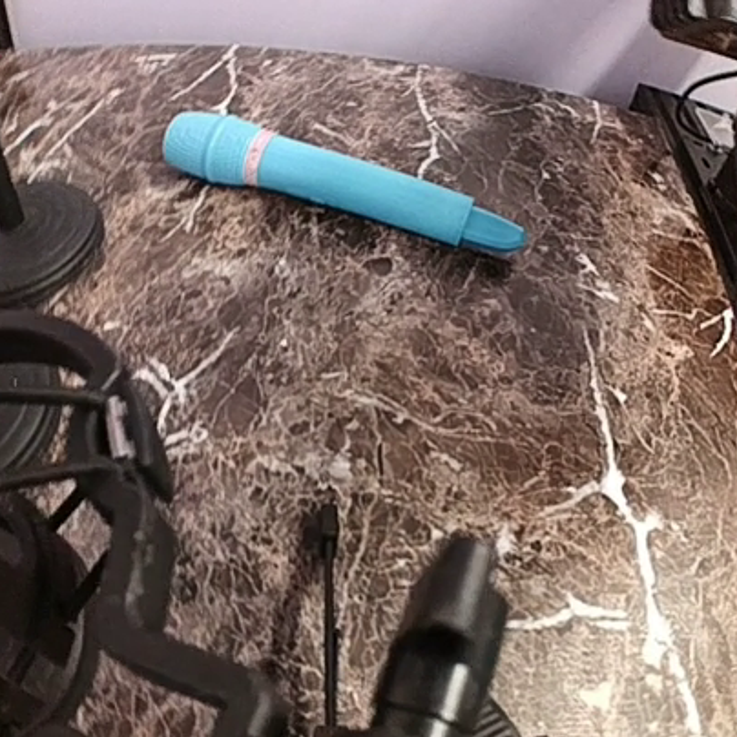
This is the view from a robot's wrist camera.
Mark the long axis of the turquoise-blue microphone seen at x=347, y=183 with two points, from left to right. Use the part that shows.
x=166, y=134 and x=523, y=245
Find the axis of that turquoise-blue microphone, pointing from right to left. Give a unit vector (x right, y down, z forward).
(-0.94, -0.34, 0.06)
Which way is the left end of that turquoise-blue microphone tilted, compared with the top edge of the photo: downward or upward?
Up
